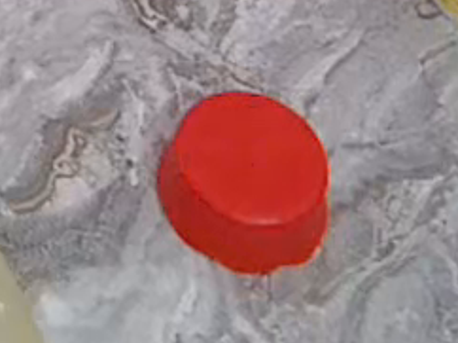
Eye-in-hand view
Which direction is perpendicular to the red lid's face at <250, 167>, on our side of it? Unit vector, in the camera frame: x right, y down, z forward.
(0.16, -0.54, -0.83)
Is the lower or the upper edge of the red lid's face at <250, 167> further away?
Upper
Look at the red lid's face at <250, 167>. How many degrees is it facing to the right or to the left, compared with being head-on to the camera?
Right by 12°
